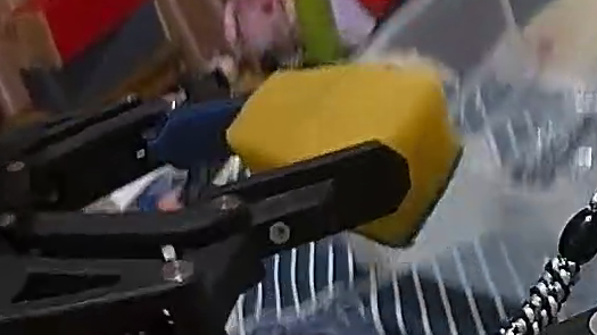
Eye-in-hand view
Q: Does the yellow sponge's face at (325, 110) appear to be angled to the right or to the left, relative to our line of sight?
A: Left
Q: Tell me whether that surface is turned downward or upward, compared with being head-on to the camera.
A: Up
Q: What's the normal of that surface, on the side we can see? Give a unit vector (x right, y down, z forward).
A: (-0.56, -0.56, -0.60)
